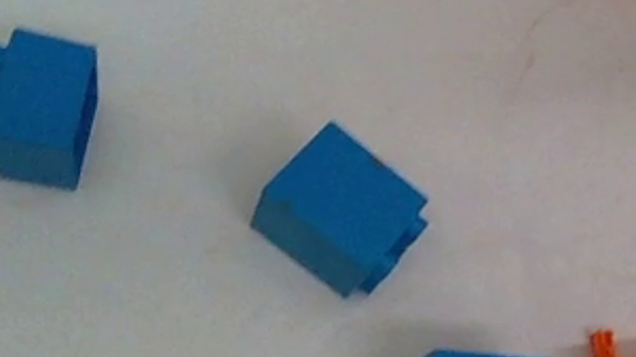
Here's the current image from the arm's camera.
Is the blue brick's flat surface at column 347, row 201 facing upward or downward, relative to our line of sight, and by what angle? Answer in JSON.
{"direction": "up", "degrees": 20}

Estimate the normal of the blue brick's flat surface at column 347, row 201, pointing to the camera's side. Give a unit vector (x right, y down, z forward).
[0.19, -0.36, -0.91]

